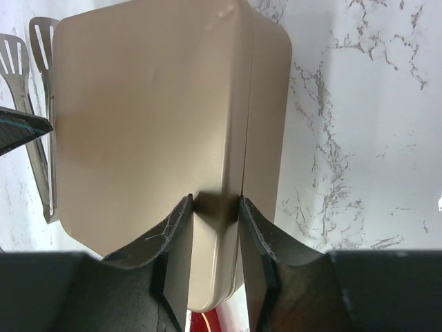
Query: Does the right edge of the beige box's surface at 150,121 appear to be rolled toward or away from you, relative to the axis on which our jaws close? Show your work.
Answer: Normal (right, down, forward): x=-0.57, y=0.12, z=-0.81
Line between the fingertips: x=1.00, y=-0.01, z=0.01
Result: toward me
